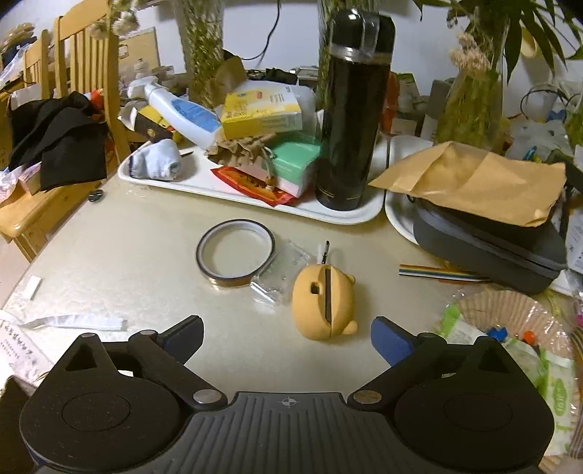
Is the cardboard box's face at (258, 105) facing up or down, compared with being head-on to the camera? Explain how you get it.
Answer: Normal (right, down, forward): (-0.06, -0.64, -0.77)
Result: Up
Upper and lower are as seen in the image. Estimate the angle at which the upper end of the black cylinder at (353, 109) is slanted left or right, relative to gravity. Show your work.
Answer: Ends: upper (364, 10); lower (338, 210)
Axis, lower to upper (right, down, forward): (0.01, -0.66, -0.75)
Up: (0.02, -0.67, -0.74)
Result: 0 degrees
